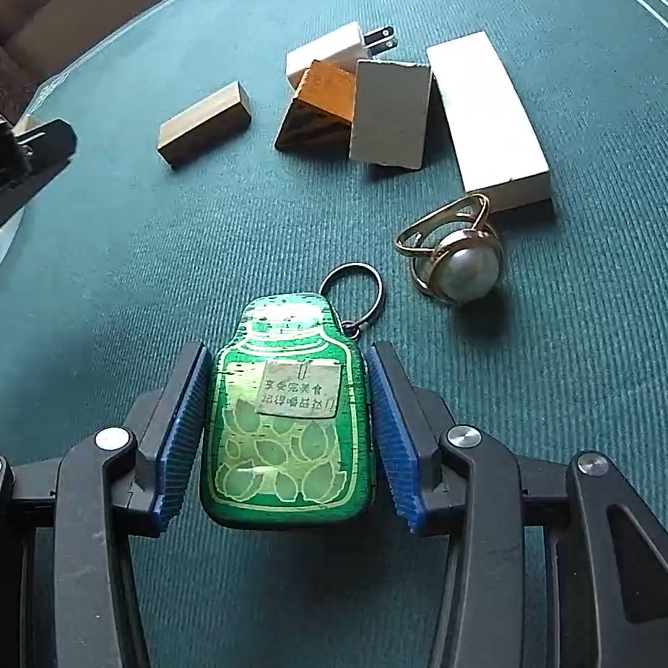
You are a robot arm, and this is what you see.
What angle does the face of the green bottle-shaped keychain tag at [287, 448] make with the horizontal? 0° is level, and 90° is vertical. 24°
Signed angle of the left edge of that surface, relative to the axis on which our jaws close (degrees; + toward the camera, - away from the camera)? -4
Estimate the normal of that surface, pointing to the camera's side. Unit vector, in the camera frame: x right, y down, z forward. [0.02, -0.35, -0.94]
